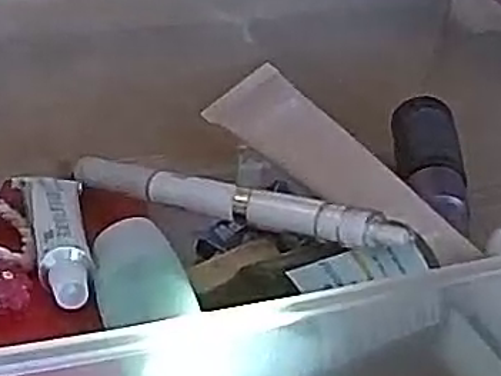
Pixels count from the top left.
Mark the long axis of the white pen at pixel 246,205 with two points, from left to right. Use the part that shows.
74,169 and 419,240
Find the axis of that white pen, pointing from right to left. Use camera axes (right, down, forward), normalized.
x=-0.79, y=-0.15, z=0.60
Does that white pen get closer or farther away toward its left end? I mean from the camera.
Farther away.
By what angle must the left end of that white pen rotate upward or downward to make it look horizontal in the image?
Turn it down by 12 degrees.
